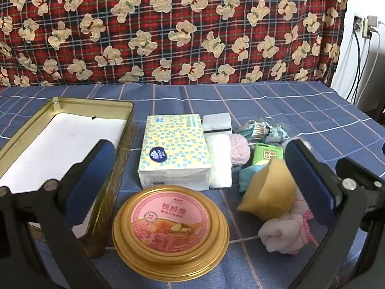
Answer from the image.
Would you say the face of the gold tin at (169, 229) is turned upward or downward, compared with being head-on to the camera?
Upward.

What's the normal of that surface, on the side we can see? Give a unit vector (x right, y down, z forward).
[0.07, -0.78, -0.62]

